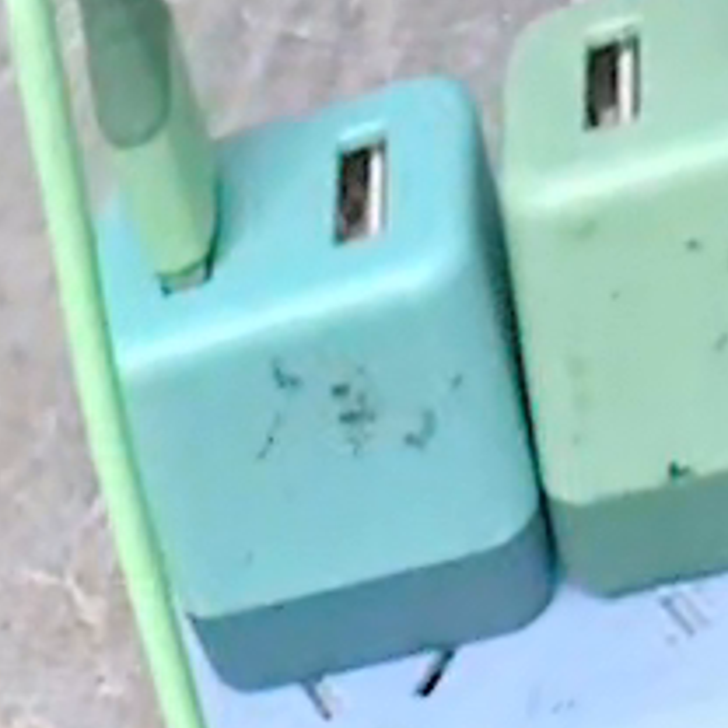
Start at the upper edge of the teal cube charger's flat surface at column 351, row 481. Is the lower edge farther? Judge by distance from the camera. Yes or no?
Yes

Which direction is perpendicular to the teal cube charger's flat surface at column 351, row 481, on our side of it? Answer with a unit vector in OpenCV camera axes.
x=-0.02, y=0.63, z=-0.78

